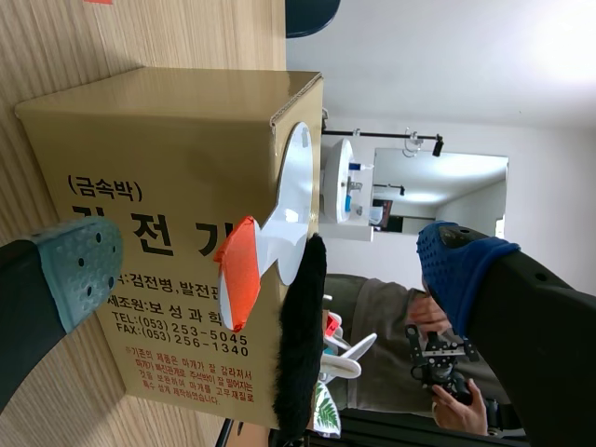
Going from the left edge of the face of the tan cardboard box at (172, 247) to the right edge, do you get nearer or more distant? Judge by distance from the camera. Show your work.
Normal (right, down, forward): [-0.23, 0.50, -0.83]
Result: Nearer
